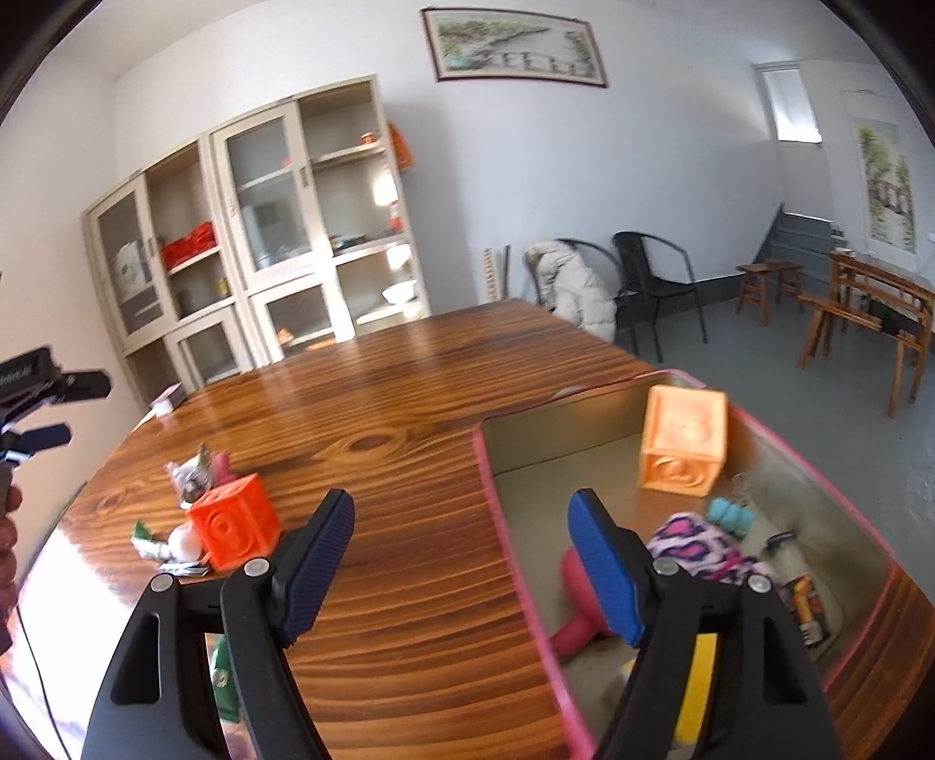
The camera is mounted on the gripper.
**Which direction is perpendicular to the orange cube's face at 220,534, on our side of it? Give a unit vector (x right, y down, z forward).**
x=0.34, y=-0.05, z=-0.94

